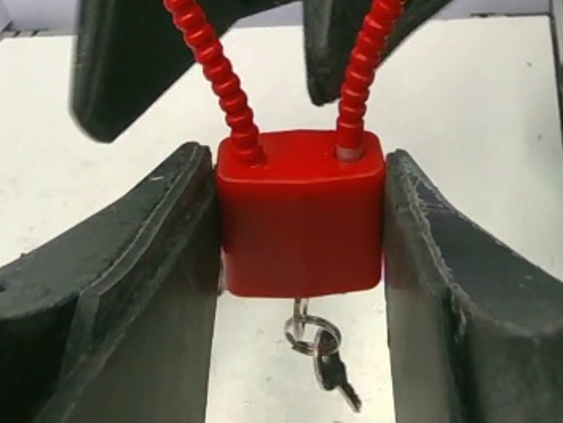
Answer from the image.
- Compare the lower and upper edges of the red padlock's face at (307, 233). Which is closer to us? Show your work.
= Normal (right, down, forward): [-0.02, 0.48, -0.88]
Result: The upper edge.
